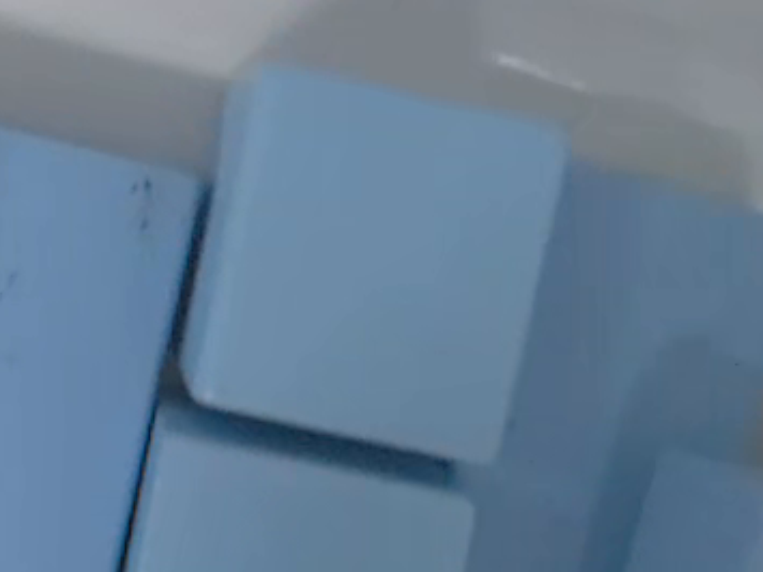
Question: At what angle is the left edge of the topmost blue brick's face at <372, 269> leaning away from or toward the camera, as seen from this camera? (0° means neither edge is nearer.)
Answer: Toward by 11°

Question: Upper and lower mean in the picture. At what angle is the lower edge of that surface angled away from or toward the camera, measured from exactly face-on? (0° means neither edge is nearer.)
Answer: Away by 5°

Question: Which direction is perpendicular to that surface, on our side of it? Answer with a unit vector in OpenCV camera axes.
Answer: x=0.19, y=0.10, z=-0.98

